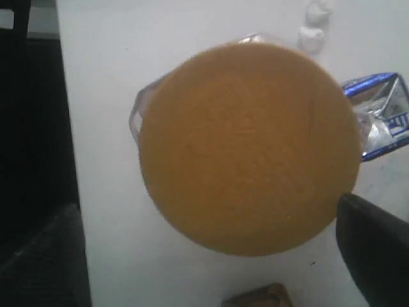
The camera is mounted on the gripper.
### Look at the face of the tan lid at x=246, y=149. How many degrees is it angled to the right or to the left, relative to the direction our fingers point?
3 degrees to the left

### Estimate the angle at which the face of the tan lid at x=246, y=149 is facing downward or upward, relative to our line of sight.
9 degrees downward

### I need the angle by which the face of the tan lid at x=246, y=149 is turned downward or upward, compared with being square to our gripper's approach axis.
14 degrees upward

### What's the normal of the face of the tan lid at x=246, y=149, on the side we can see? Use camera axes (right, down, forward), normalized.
(-0.04, 0.16, -0.99)

